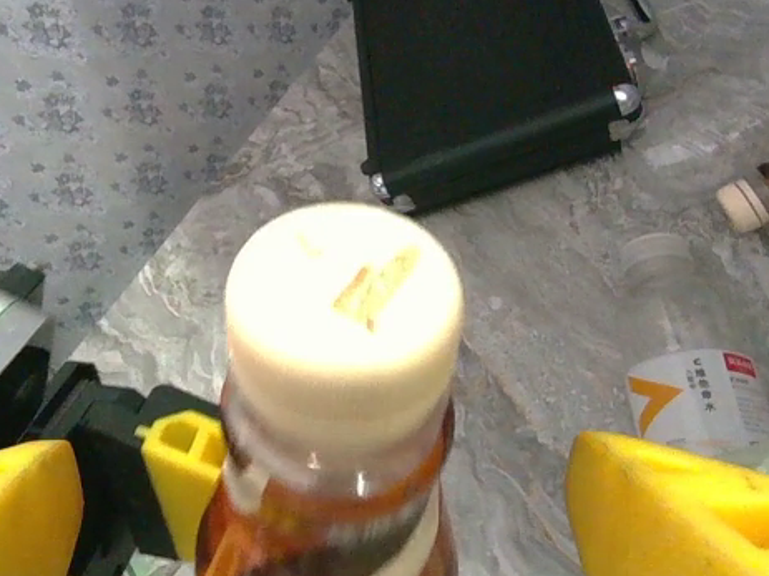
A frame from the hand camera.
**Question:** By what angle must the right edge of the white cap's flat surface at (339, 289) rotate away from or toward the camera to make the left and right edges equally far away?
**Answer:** Turn it toward the camera by 3°

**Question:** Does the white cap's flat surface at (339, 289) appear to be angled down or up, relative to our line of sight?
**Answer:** Up

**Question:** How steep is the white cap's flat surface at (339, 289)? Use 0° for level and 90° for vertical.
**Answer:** 34°

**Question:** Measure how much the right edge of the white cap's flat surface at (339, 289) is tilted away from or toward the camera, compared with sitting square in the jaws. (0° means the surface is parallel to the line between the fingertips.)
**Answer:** Away from the camera by 2°

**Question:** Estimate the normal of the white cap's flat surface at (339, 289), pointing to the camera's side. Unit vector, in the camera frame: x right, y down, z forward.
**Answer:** (0.09, -0.64, -0.76)

